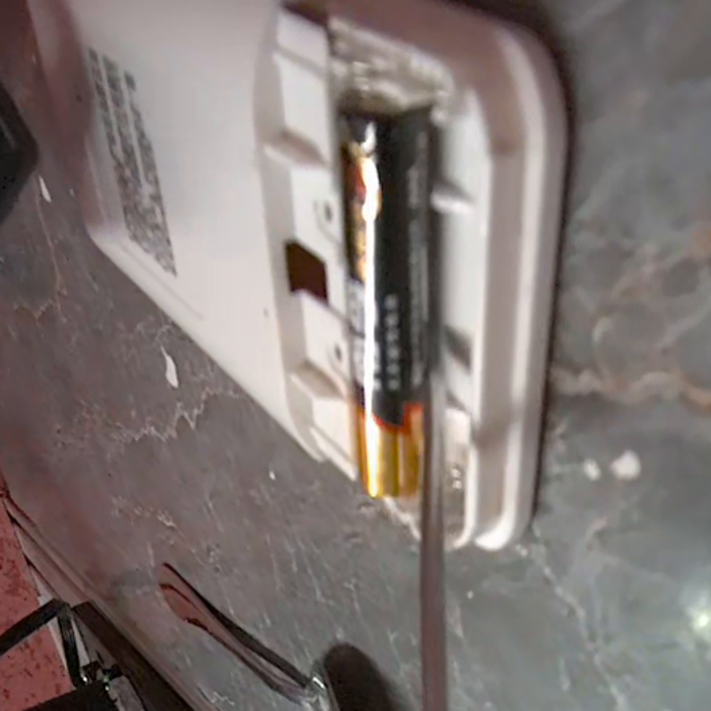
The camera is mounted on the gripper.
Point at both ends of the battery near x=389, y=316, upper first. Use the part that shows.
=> x=384, y=104 and x=393, y=498
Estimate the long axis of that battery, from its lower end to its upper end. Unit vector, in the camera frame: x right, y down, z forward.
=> x=-0.03, y=-0.91, z=-0.41
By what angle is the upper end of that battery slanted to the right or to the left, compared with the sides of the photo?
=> To the left by 1°
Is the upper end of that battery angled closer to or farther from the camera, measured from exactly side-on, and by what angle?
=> Closer to the camera by 23°
